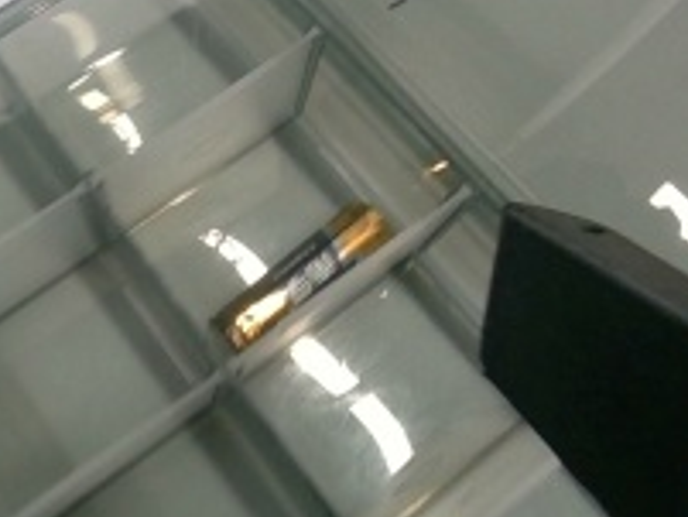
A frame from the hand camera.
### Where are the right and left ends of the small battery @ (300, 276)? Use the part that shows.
(378, 212) and (224, 337)

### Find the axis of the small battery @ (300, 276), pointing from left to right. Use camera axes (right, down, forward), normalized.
(0.69, -0.59, 0.42)

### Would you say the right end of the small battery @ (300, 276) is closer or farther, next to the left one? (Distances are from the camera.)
farther

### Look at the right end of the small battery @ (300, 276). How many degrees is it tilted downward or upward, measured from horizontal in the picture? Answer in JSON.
{"direction": "up", "degrees": 39}

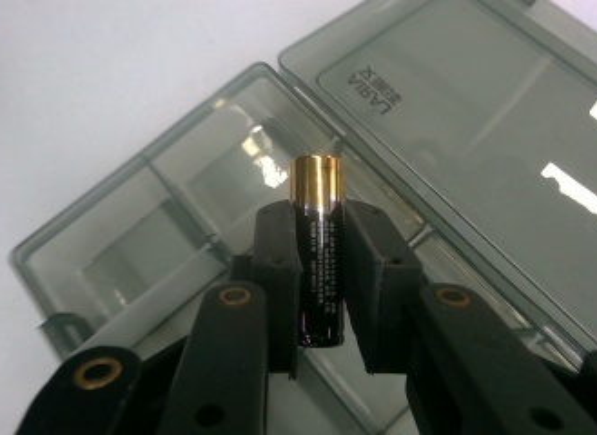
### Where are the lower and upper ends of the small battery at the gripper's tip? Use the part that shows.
(322, 347) and (317, 156)

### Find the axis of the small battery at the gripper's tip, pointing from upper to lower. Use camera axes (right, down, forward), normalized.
(0.02, 0.99, -0.13)

